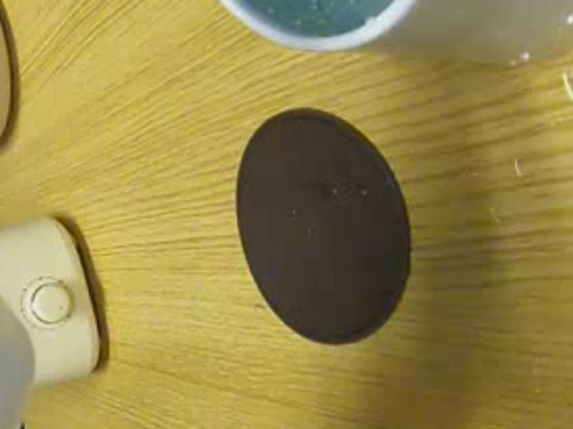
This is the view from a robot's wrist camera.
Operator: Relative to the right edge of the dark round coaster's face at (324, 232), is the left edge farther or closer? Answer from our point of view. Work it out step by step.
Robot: Normal (right, down, forward): (-0.71, 0.10, -0.70)
Result: Farther
